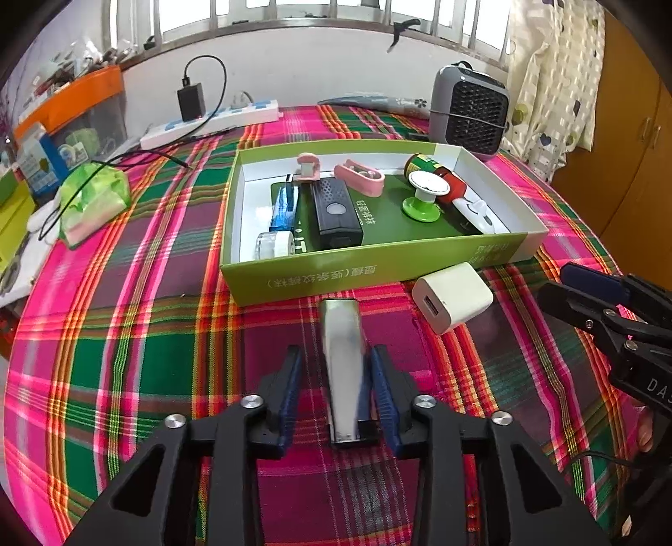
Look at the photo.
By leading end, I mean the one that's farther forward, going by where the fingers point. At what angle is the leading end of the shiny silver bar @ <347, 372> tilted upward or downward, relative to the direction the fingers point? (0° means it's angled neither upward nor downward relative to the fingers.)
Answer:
upward by 45 degrees
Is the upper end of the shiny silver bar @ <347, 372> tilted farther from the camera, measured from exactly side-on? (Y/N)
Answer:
Y
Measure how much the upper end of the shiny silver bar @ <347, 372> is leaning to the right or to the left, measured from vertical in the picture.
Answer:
to the left by 4 degrees
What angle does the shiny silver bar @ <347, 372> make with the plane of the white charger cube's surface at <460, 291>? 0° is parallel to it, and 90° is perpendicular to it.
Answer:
4 degrees
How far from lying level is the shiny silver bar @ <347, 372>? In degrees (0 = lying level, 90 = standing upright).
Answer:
7 degrees
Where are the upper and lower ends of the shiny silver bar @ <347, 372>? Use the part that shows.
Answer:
<341, 298> and <352, 445>
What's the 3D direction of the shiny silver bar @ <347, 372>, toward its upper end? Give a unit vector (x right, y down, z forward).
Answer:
[-0.06, -0.84, 0.54]
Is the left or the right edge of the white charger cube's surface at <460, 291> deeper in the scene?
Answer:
the right edge
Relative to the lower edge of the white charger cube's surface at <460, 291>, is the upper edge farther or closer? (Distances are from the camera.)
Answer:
farther
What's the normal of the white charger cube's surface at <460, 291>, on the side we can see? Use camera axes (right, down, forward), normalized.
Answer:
[0.10, -0.60, -0.79]
